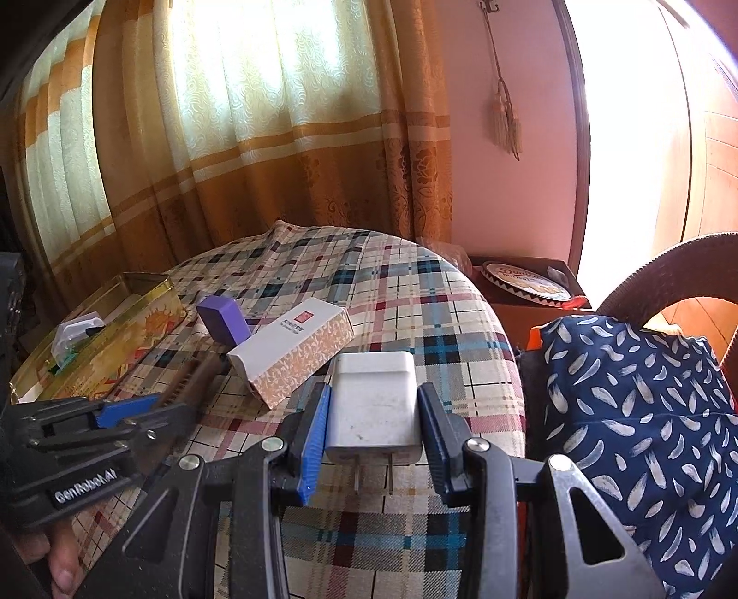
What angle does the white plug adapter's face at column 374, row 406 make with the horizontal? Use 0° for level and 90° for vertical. 11 deg
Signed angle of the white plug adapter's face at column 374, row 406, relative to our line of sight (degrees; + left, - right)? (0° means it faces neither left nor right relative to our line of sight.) 2
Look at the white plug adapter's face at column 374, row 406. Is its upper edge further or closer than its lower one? Further
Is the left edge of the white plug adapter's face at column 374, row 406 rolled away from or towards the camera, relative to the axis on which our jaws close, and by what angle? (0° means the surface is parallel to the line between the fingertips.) 2 deg away
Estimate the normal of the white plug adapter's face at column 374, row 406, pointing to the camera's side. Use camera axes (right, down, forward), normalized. x=-0.04, y=-0.78, z=-0.62
